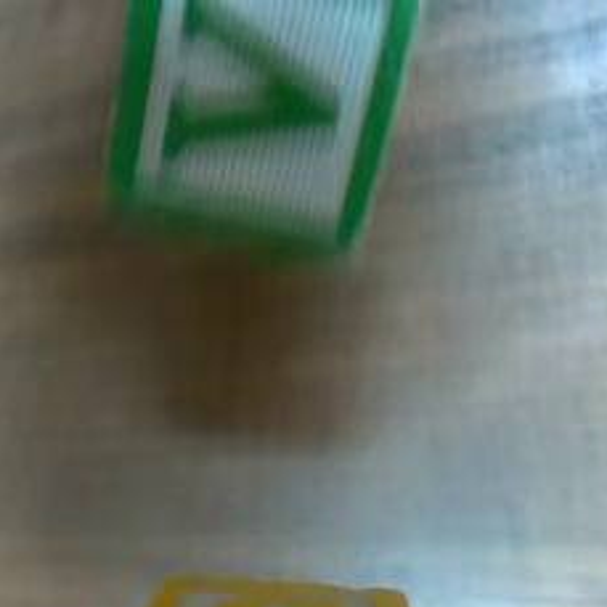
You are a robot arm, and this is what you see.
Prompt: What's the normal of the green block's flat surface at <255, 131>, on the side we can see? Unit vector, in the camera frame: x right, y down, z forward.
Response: x=-0.07, y=0.21, z=-0.97

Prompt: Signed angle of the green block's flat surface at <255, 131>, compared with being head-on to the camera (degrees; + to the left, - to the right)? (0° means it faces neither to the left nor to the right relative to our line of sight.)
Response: 7

